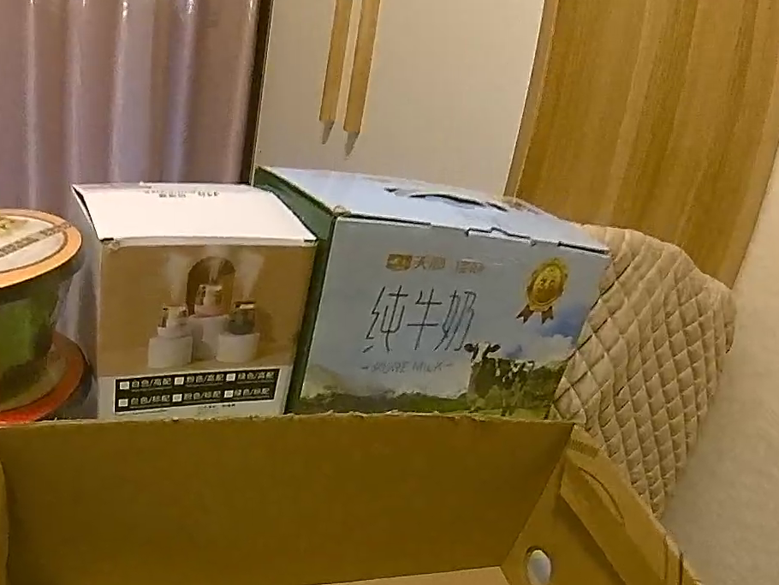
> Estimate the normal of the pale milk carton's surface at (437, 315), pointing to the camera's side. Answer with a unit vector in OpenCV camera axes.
x=0.52, y=0.42, z=-0.75
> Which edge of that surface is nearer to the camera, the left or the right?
left
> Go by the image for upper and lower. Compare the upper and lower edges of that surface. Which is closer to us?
upper
